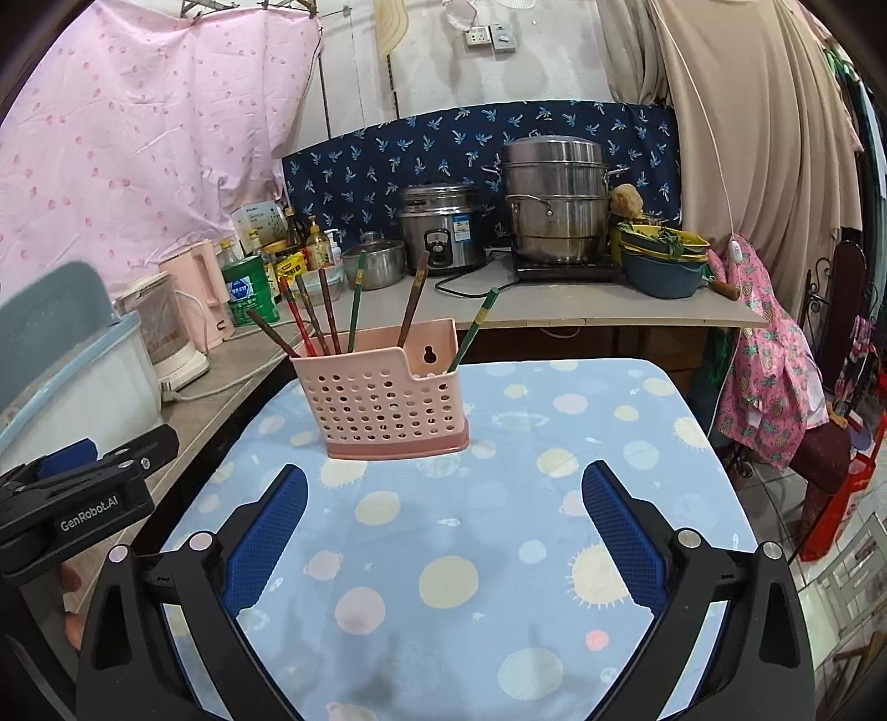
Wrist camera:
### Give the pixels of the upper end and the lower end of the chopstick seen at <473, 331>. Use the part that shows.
<496, 288> and <449, 373>

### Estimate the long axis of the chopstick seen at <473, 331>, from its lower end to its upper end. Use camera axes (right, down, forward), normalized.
(0.31, -0.63, -0.71)

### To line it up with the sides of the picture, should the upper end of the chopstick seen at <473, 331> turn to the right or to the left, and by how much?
turn it 29 deg left

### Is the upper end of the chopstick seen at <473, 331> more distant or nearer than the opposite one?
nearer

